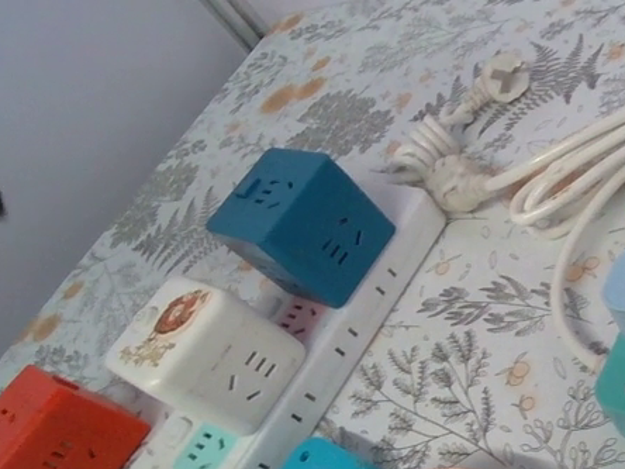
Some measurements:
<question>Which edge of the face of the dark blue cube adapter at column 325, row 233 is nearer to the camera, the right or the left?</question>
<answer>the left edge</answer>
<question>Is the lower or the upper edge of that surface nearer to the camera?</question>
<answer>the upper edge</answer>
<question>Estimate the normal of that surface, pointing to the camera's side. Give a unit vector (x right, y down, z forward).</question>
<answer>[0.52, 0.12, -0.85]</answer>
